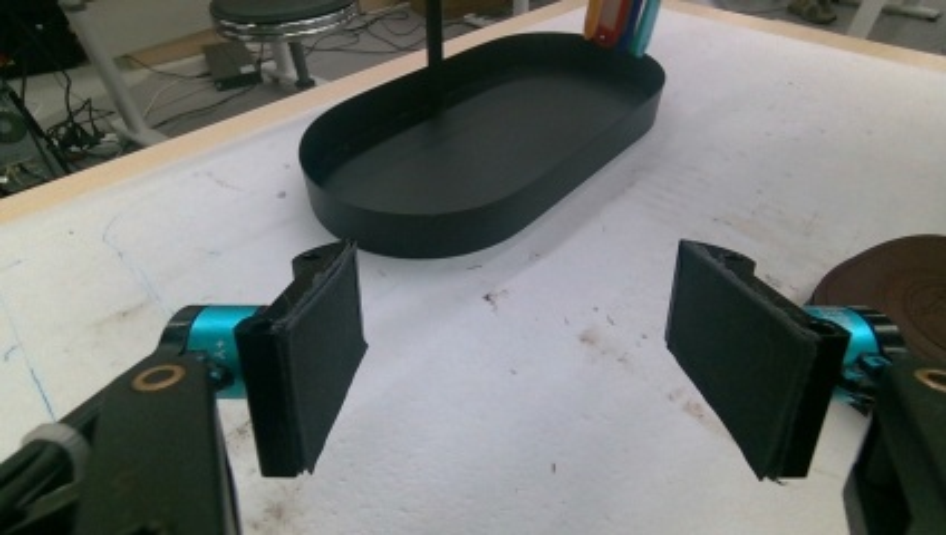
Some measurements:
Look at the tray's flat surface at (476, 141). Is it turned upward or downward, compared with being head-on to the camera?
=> up
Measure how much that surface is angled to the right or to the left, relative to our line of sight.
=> right by 1°
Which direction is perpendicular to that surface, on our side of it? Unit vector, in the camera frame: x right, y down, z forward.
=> [0.00, -0.71, -0.71]
